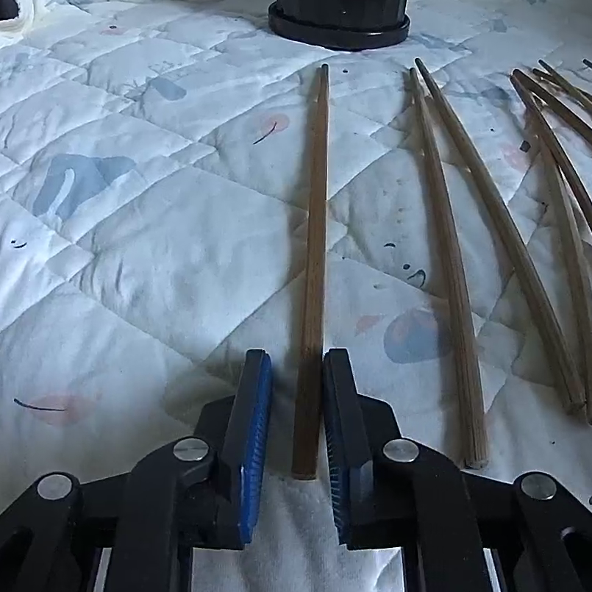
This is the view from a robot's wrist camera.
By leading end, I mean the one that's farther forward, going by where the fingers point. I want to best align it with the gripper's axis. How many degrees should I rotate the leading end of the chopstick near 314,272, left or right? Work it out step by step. Ends: upper 321,63; lower 305,480
Axis, lower to upper (right, down, forward): (0.06, -0.79, 0.60)
Fingers: (0.00, -0.37, 0.93)
Result: Turn it left by 4 deg
